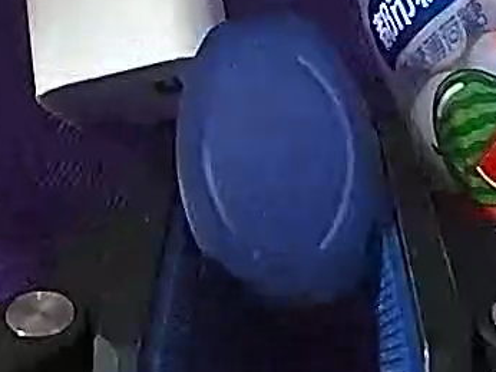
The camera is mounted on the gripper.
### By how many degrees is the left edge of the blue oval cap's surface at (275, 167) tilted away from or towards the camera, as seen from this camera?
6 degrees away.

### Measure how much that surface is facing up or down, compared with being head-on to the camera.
11 degrees up.

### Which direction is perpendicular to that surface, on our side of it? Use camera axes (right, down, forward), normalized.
x=-0.13, y=-0.18, z=-0.98

